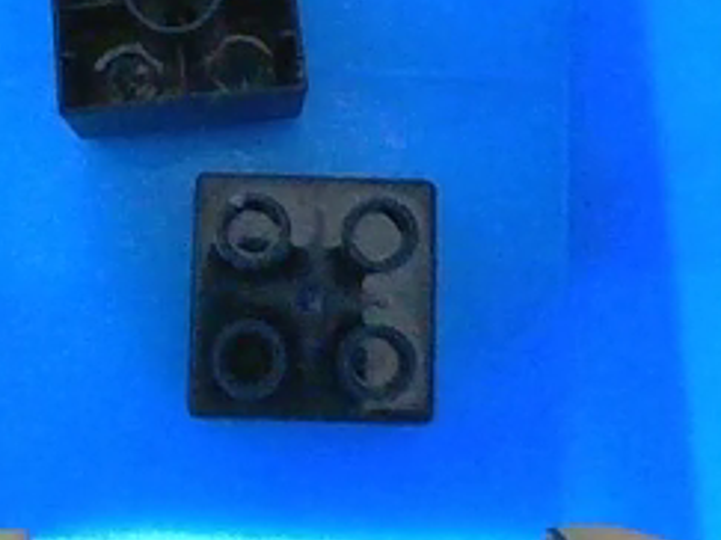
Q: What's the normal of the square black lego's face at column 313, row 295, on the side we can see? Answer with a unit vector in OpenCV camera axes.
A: x=0.07, y=-0.01, z=-1.00
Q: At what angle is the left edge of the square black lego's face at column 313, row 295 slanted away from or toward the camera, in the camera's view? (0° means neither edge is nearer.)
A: 2 degrees toward
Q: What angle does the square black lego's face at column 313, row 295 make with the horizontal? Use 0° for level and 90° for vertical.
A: 3 degrees
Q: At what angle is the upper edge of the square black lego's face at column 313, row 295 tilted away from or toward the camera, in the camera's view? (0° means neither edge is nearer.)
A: 1 degree toward
